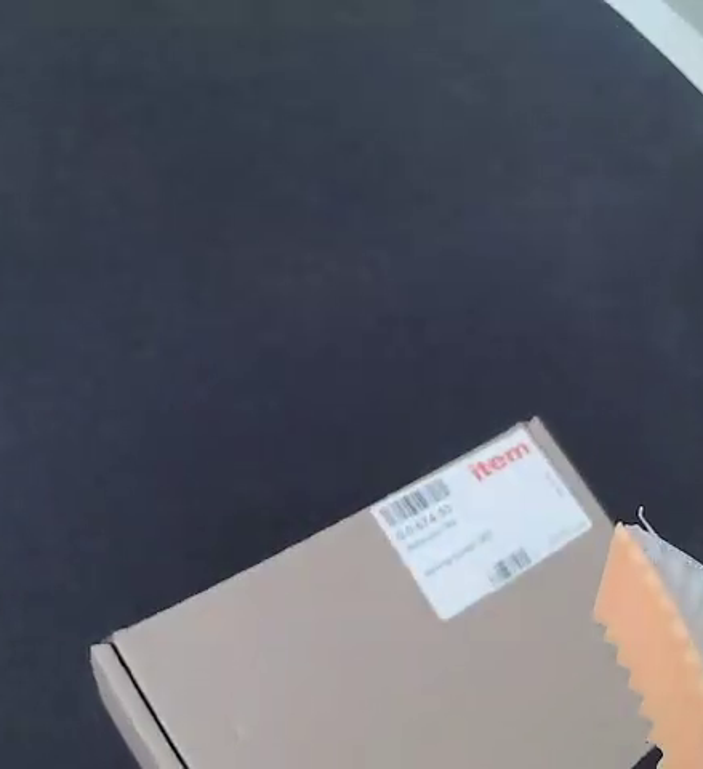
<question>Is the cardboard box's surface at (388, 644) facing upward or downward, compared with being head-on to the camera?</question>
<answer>up</answer>
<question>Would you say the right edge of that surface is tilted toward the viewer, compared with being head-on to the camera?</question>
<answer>nope</answer>
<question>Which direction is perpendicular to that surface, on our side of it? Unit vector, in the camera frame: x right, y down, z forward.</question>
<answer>[0.21, -0.52, -0.82]</answer>
